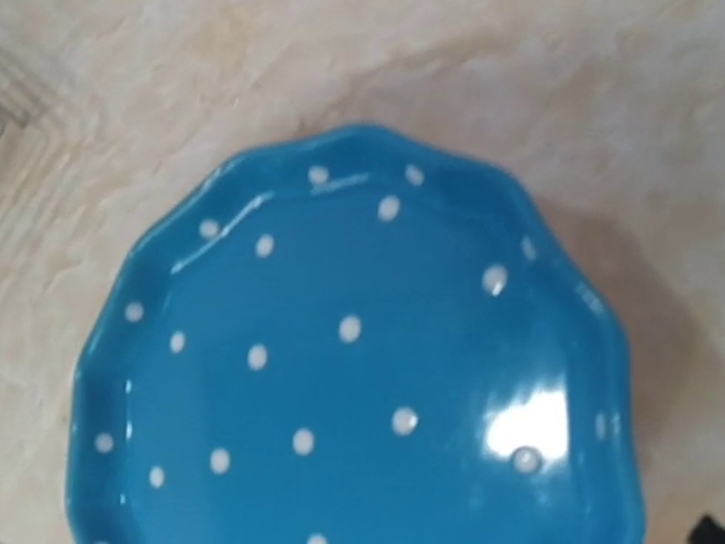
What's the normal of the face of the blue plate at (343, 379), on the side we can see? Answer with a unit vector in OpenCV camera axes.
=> (-0.49, -0.20, -0.85)
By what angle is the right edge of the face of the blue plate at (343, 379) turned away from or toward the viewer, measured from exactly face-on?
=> Toward the viewer by 31 degrees
